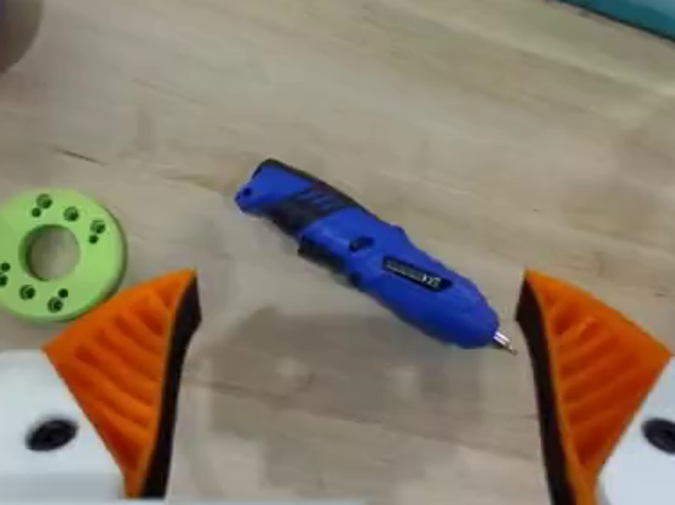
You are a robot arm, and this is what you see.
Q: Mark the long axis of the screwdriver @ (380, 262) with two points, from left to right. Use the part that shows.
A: (251, 172) and (514, 354)
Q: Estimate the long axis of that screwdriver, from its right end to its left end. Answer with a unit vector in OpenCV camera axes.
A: (-0.82, -0.57, 0.08)
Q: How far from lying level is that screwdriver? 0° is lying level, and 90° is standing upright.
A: 6°
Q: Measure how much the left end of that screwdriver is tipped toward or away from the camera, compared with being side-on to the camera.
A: 1° away
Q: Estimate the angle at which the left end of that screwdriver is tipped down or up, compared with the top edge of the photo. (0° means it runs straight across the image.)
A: 35° up
